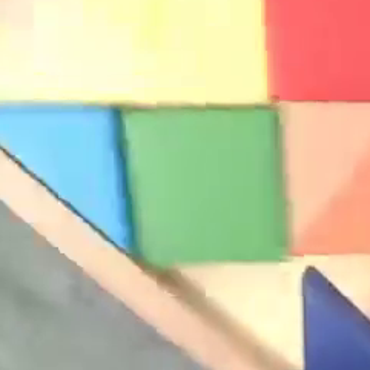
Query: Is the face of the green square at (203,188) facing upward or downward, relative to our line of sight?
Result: Down.
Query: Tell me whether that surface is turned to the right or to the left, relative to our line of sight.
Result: Left.
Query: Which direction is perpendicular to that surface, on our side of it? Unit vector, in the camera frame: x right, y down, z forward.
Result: (-0.22, 0.15, -0.96)
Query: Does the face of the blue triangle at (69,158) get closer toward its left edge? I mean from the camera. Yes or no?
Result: No.
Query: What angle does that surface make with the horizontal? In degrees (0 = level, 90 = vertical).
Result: 2 deg.
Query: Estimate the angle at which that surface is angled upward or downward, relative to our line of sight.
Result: Down by 9 deg.
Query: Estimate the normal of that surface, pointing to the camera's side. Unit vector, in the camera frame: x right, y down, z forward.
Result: (-0.26, 0.17, -0.95)
